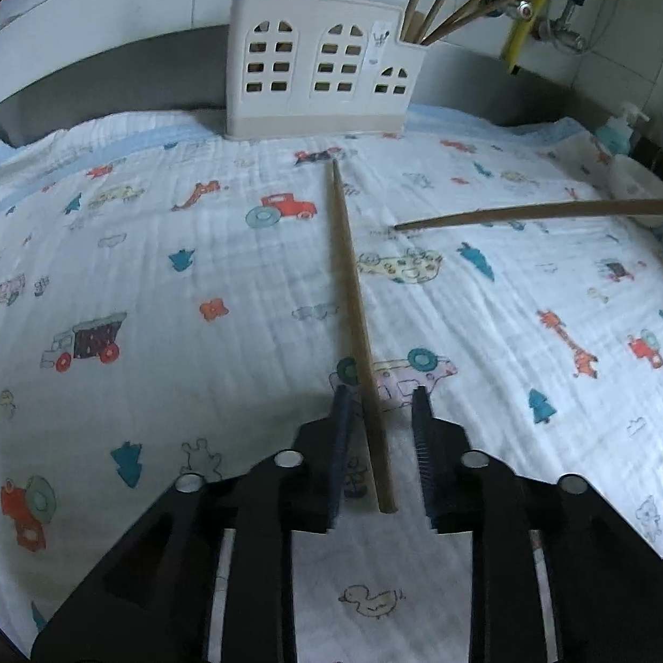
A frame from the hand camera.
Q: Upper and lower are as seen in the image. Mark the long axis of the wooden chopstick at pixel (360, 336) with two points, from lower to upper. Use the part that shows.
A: (389, 513) and (335, 158)
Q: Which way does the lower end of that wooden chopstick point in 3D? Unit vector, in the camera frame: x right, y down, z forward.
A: (0.07, 0.82, -0.56)
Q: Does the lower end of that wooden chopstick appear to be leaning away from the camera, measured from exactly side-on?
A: Nope
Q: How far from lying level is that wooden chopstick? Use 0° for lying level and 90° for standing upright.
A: 0°
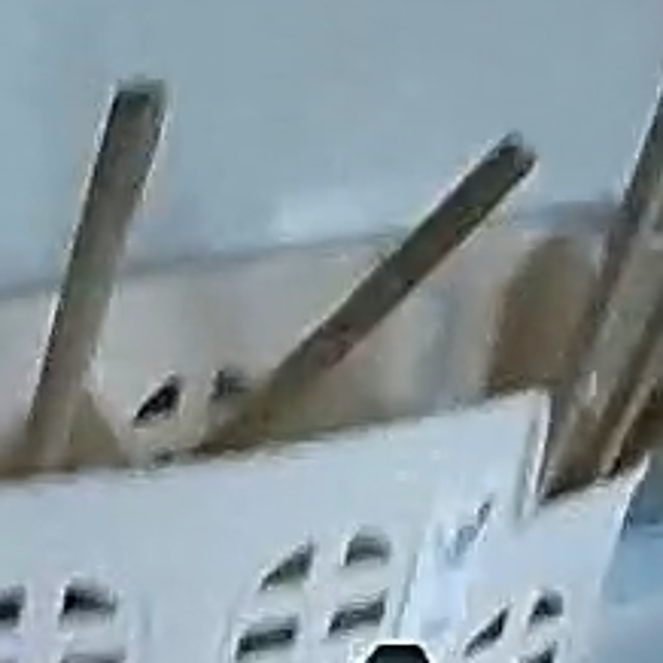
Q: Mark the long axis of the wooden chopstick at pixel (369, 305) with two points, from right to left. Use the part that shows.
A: (527, 147) and (208, 461)
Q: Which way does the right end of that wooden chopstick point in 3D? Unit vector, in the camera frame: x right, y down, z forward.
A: (0.66, -0.64, -0.40)
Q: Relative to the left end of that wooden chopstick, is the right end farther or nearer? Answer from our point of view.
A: Nearer
